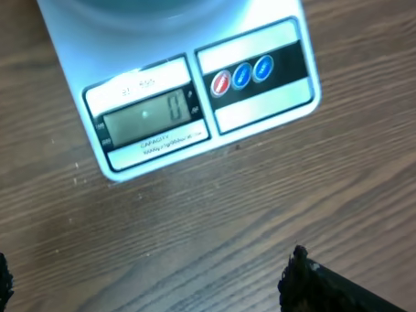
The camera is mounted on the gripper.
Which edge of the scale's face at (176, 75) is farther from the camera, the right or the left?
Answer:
right
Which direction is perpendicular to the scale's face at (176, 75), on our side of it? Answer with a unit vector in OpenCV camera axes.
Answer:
[0.26, 0.13, -0.96]
